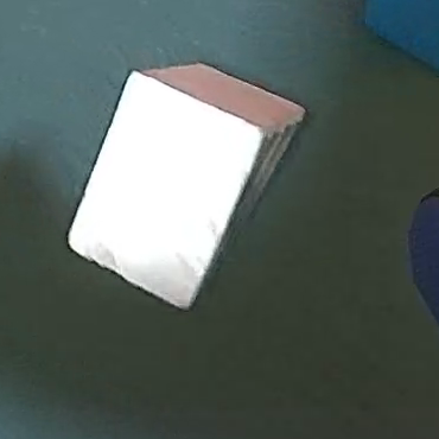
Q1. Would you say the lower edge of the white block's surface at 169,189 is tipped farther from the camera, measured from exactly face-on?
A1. Yes

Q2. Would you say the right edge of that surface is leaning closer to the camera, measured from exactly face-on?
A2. Yes

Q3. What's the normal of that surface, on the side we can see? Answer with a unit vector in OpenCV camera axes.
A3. (-0.26, 0.27, -0.93)

